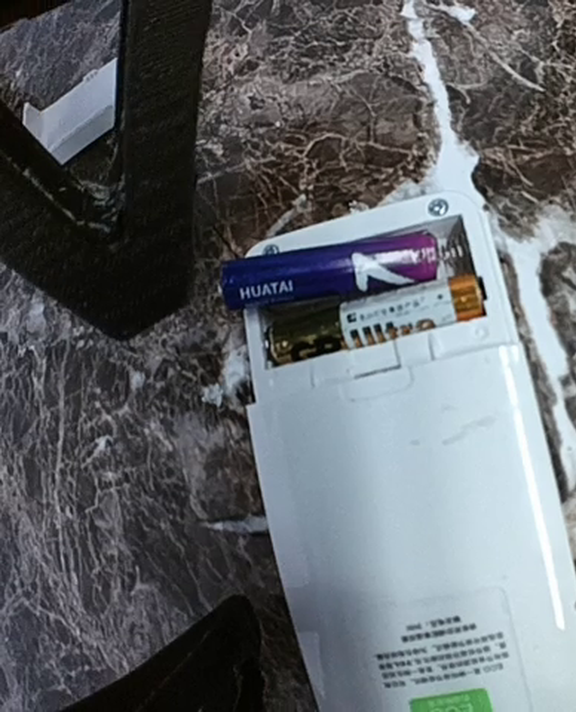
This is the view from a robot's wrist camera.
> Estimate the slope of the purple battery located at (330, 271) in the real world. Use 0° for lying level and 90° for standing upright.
10 deg
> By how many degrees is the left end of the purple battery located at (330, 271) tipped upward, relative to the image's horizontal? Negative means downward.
-8
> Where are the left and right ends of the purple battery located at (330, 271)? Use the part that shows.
(222, 289) and (439, 257)
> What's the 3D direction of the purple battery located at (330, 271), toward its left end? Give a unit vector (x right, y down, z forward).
(-0.97, 0.14, 0.21)
